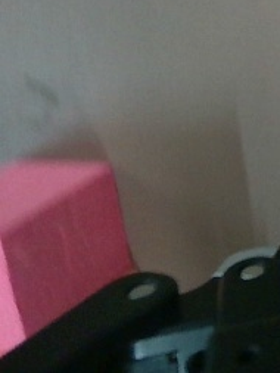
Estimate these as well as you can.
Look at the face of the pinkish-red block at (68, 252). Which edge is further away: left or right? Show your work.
Normal (right, down, forward): [0.77, 0.09, -0.63]
Result: the right edge
